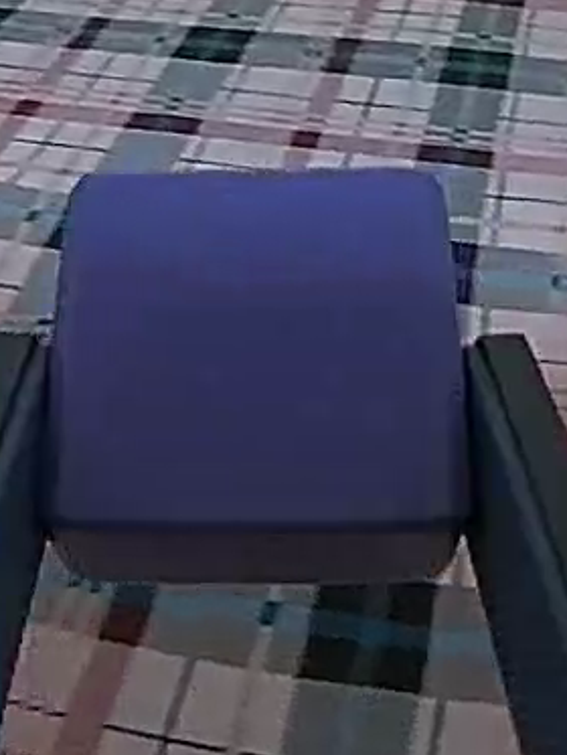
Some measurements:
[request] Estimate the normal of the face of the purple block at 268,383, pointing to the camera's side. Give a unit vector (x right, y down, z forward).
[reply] (-0.02, -0.42, -0.91)
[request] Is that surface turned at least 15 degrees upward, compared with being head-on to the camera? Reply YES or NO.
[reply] YES
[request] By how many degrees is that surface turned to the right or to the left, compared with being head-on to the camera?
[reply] 2 degrees left
